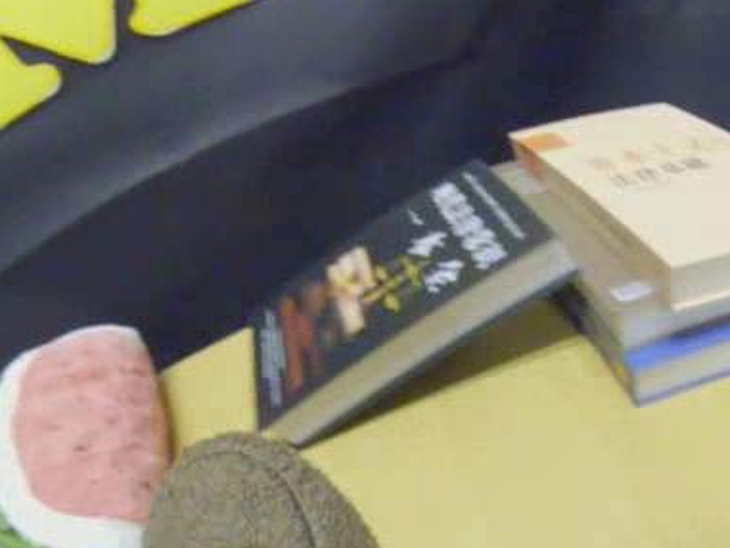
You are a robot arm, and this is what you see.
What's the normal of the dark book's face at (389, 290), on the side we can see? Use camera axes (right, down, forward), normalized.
[-0.63, -0.59, -0.50]

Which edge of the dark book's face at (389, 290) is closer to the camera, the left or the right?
right

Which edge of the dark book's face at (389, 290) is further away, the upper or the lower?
upper

